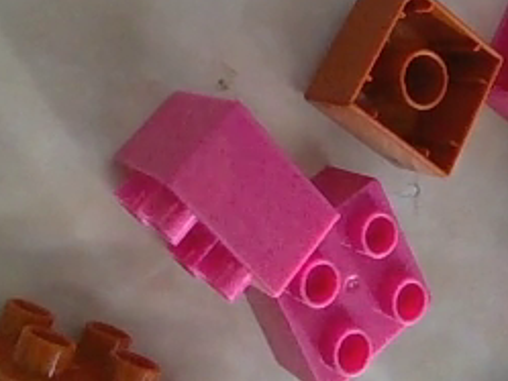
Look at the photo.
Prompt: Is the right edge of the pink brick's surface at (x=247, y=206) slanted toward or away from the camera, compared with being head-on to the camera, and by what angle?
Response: 23° away from the camera

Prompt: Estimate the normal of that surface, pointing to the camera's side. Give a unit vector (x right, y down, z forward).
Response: [0.40, 0.17, -0.90]

